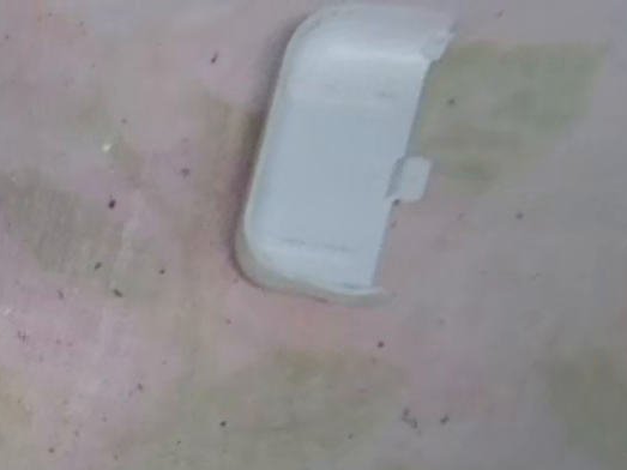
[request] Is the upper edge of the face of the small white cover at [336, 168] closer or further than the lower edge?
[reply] further
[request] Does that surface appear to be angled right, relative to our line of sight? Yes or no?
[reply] yes
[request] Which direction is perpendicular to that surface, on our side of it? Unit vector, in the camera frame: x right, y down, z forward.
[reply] (0.38, -0.50, -0.78)
